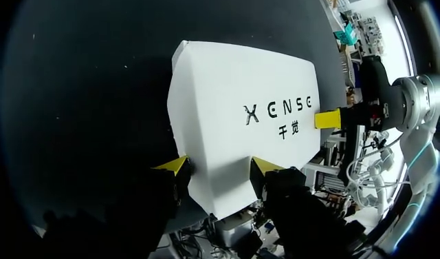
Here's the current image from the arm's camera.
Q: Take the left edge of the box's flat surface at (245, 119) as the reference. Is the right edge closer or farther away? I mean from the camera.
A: farther away
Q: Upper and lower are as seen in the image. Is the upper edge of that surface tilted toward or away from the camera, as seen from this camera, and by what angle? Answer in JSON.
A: {"direction": "toward", "degrees": 3}
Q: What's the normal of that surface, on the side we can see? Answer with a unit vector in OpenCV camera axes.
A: [0.54, 0.10, -0.84]
